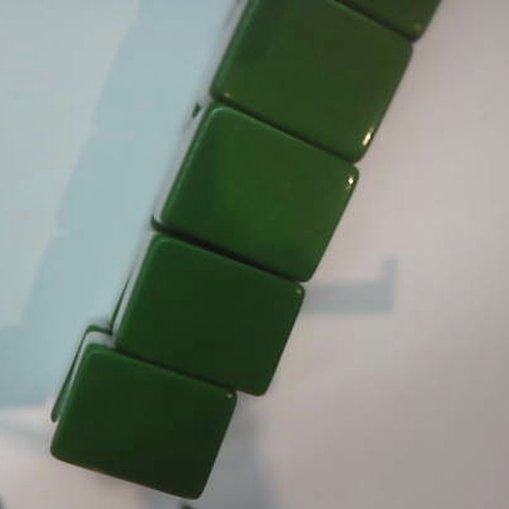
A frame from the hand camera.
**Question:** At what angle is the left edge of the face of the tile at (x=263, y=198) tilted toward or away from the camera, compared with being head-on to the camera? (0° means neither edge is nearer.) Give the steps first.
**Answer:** Normal (right, down, forward): [0.25, 0.09, -0.96]
Result: toward the camera by 15°

